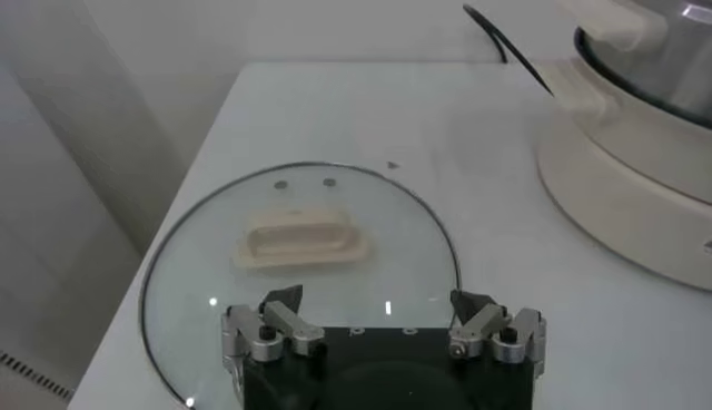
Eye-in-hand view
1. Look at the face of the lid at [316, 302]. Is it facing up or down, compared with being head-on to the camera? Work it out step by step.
Normal (right, down, forward): [0.01, -0.68, -0.73]
Result: up
